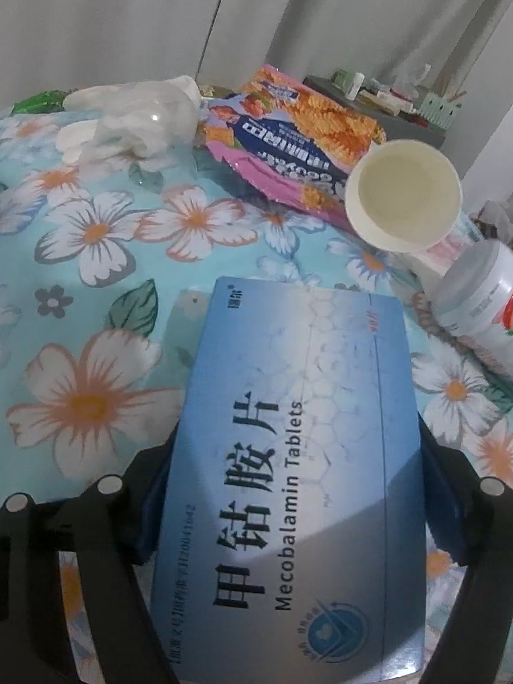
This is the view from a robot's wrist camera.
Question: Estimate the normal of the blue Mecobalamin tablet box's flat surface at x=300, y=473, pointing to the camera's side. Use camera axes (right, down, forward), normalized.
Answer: x=0.05, y=-0.60, z=-0.80

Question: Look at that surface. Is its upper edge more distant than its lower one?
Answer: Yep

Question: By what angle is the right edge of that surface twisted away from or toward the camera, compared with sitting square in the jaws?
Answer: 7 degrees away

